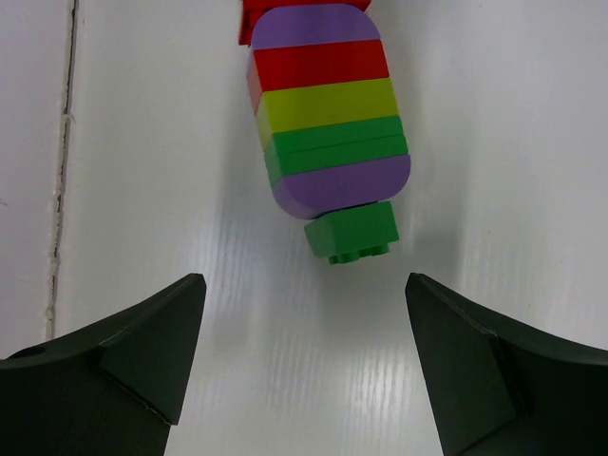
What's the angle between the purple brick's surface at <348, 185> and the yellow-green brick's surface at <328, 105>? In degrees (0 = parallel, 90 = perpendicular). 6 degrees
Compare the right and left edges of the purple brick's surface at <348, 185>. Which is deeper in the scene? right
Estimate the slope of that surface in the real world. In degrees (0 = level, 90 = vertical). 19 degrees
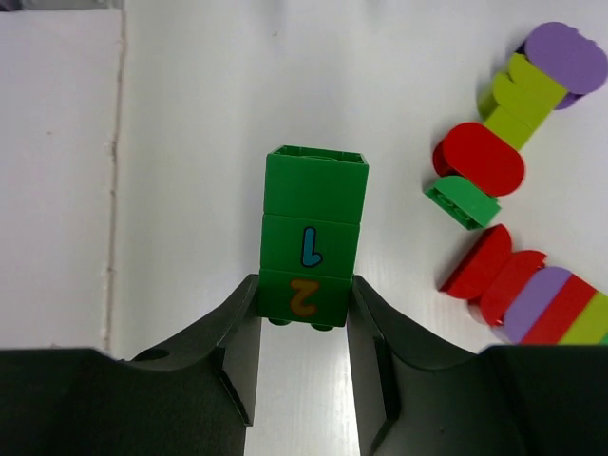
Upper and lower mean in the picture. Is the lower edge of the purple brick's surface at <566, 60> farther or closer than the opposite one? closer
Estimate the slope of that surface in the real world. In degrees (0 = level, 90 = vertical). 1 degree
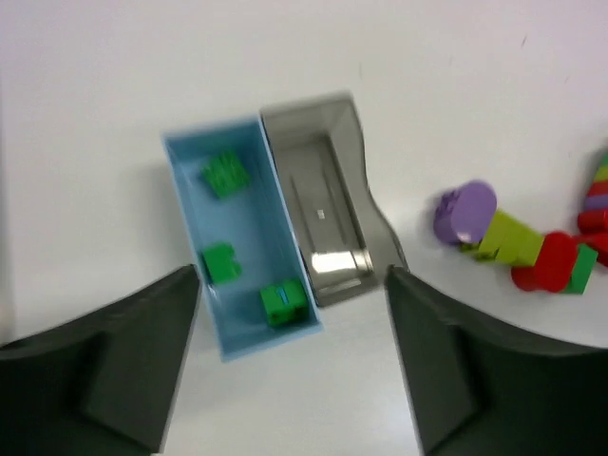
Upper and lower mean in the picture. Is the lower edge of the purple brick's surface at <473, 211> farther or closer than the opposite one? closer
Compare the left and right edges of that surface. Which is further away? right
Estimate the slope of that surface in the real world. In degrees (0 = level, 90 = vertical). 1 degree
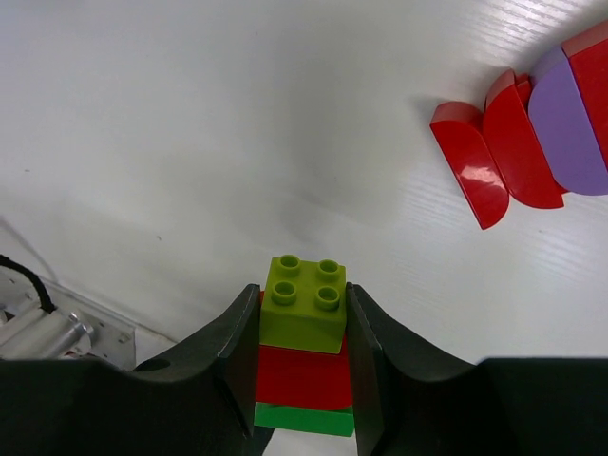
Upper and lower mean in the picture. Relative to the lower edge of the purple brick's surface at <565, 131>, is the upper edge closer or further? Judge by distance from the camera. closer
